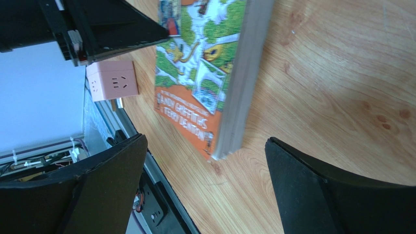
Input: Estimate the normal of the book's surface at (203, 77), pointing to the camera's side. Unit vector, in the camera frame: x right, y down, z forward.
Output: x=-0.74, y=0.17, z=-0.65
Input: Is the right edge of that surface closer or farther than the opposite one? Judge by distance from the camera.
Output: Closer
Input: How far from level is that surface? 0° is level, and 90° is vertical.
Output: 4 degrees
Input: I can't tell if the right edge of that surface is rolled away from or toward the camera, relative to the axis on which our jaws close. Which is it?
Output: Toward
